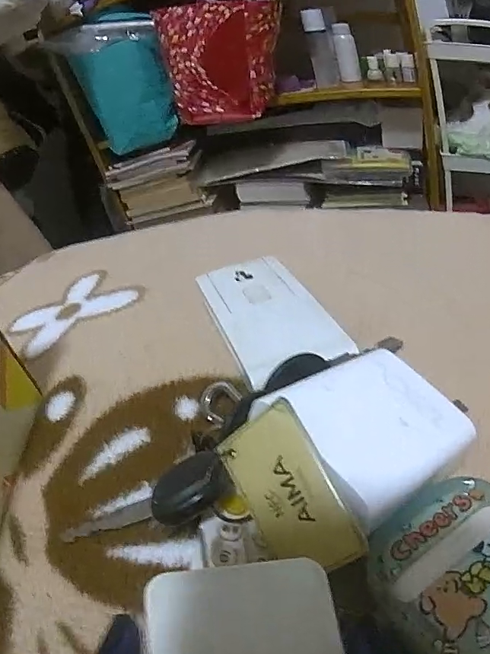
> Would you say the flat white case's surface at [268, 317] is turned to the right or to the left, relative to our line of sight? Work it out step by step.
Normal (right, down, forward): (-0.17, -0.82, -0.55)
Result: left
